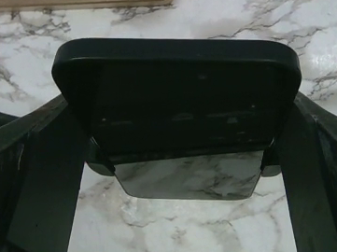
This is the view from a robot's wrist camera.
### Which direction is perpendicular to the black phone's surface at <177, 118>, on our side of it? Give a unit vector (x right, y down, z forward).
x=-0.03, y=0.91, z=-0.41

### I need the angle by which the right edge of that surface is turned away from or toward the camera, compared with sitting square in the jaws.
0°

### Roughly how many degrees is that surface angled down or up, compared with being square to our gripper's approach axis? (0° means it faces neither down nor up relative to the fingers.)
down by 3°

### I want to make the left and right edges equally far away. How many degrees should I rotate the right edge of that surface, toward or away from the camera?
turn it away from the camera by 3°

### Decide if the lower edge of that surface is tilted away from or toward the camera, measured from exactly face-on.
away from the camera

